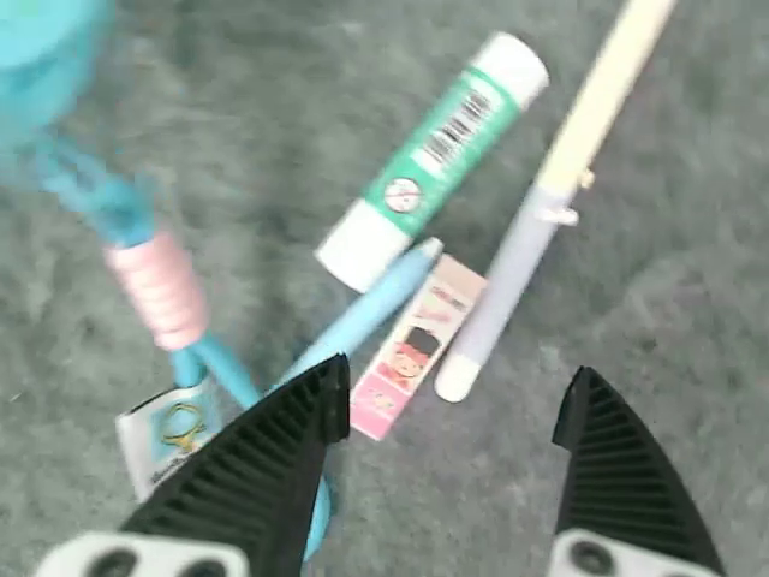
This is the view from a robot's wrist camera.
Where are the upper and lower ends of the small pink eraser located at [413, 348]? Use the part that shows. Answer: [468, 268] and [357, 430]
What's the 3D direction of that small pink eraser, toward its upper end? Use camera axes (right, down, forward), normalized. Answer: (0.56, -0.83, -0.08)
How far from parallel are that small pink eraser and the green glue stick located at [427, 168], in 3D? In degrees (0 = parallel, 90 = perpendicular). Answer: 6°
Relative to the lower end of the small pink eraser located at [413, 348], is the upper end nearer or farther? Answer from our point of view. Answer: Nearer
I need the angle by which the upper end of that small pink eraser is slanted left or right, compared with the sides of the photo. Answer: 34° right
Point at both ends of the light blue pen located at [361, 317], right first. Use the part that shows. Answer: [443, 245] and [275, 391]
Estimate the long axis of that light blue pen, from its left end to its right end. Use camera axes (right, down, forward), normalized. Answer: (0.74, -0.65, -0.16)
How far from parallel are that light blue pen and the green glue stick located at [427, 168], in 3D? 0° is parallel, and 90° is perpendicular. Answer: 10°
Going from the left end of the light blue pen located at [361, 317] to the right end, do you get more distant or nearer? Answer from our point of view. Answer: Nearer
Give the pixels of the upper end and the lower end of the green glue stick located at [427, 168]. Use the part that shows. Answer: [529, 47] and [336, 276]
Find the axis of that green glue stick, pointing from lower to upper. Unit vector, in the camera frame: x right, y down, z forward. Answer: (0.65, -0.76, -0.07)
